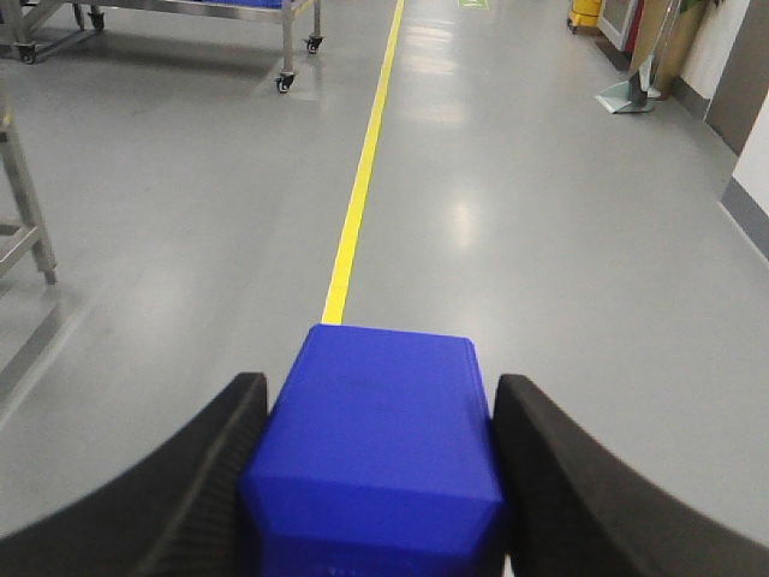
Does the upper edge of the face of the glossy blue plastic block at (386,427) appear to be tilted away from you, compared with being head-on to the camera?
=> yes
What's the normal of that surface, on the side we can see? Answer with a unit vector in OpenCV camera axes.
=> (0.07, -0.95, -0.29)
